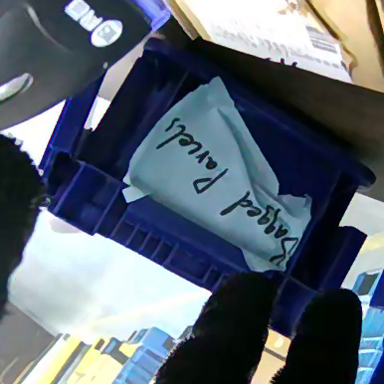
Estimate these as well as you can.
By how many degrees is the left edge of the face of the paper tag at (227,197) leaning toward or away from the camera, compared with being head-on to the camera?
6° toward

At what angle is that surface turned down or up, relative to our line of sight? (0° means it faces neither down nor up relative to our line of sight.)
2° up

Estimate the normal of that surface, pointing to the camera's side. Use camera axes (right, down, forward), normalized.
[0.05, -0.05, -1.00]

